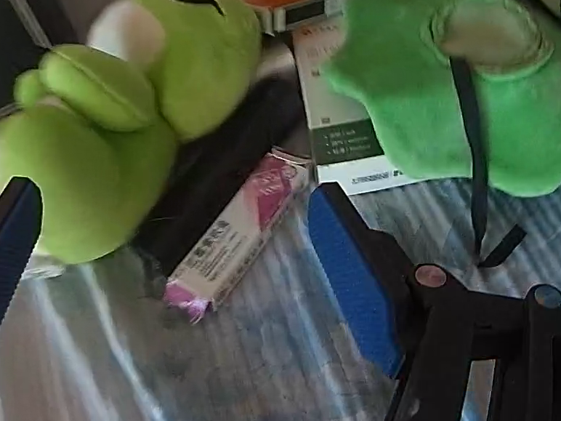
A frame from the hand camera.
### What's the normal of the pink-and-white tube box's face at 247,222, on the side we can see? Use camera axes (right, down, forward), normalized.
(0.15, -0.30, -0.94)

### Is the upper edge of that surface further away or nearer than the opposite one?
further away

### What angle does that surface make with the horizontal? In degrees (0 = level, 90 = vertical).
21°

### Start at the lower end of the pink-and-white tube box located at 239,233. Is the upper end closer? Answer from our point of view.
no

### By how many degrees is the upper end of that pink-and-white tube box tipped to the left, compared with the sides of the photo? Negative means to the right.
-38

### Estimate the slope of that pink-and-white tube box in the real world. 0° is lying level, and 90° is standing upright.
1°

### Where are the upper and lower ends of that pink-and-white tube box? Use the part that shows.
297,153 and 176,309

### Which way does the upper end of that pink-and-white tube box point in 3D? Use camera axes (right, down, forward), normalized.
(0.54, -0.77, 0.35)

